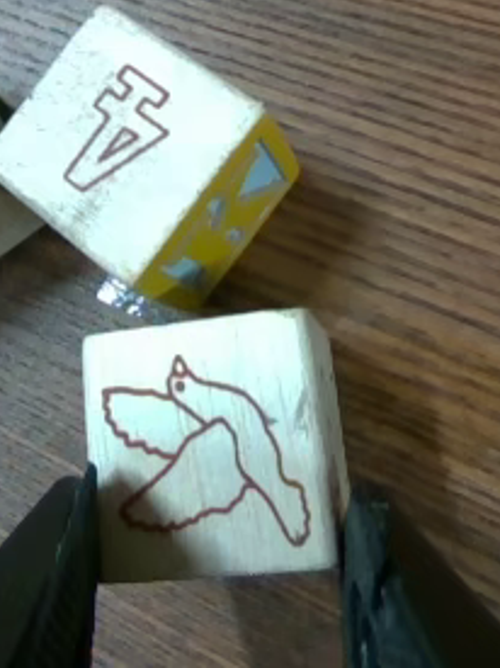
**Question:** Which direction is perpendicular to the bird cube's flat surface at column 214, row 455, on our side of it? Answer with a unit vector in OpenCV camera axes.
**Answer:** (-0.23, -0.07, -0.97)

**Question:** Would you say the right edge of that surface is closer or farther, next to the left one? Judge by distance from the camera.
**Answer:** Closer

